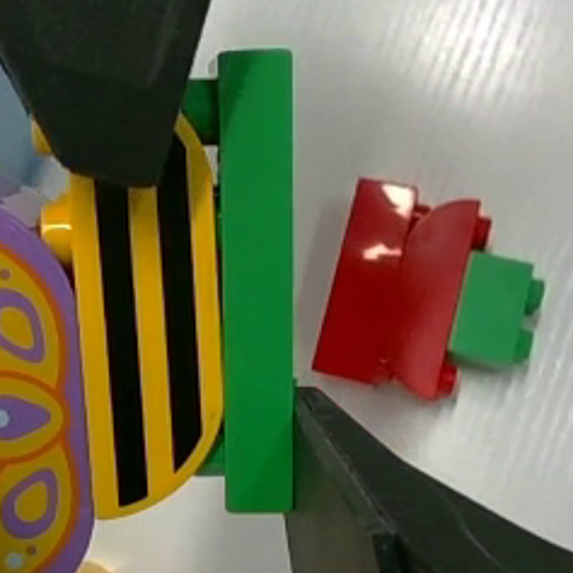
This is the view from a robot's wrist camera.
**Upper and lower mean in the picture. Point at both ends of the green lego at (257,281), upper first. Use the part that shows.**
(256,51) and (257,511)

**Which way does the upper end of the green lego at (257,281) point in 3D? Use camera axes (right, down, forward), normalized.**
[0.00, -0.99, -0.15]

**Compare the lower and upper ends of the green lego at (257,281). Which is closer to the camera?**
Upper.

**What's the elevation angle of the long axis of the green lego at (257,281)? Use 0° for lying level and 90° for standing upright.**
18°.

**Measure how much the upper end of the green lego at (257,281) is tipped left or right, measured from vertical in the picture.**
0°.

